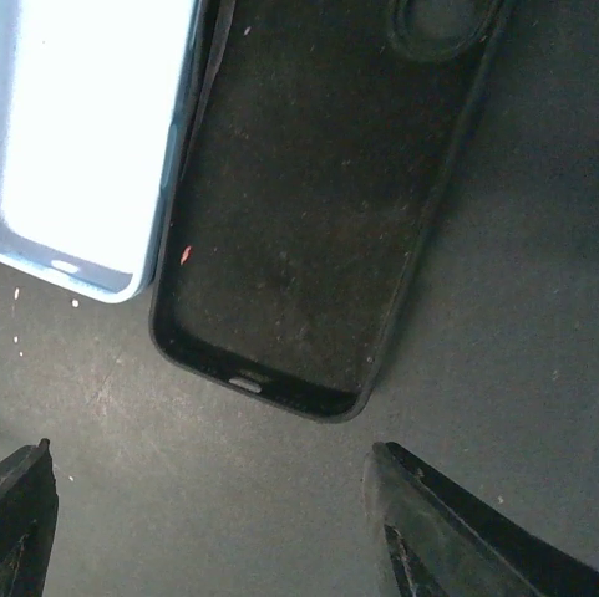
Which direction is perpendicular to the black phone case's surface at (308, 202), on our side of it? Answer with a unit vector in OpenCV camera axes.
x=-0.20, y=0.24, z=-0.95

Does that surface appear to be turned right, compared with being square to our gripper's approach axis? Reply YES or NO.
NO

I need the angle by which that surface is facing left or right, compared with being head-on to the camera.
Left by 10 deg.

